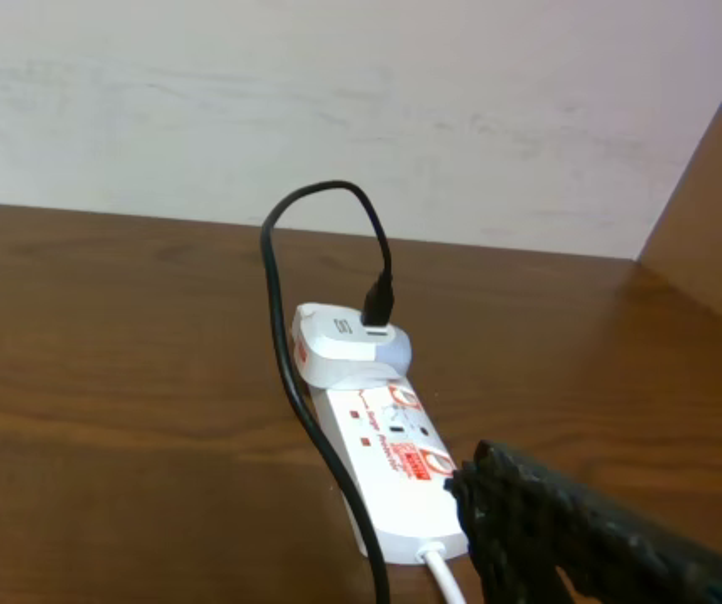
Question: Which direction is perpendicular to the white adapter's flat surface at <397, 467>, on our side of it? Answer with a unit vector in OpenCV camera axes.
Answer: [0.24, -0.83, -0.50]

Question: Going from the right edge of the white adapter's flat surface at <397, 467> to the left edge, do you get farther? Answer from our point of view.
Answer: no

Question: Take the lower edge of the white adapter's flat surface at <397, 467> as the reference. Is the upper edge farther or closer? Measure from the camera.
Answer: farther

